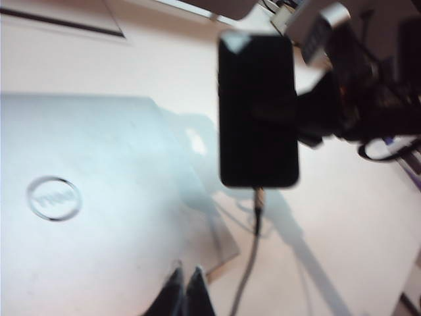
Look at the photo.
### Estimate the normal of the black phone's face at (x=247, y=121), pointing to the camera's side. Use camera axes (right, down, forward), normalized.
(-0.03, -0.16, -0.99)

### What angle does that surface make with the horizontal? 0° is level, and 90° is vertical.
48°

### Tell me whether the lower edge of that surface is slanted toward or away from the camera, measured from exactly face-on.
toward

